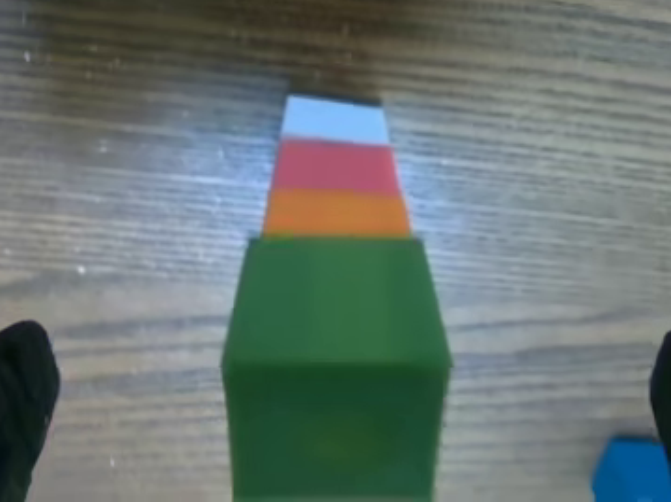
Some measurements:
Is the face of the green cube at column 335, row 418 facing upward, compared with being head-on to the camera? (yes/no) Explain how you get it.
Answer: Normal (right, down, forward): (0.01, 0.46, -0.89)
Result: no
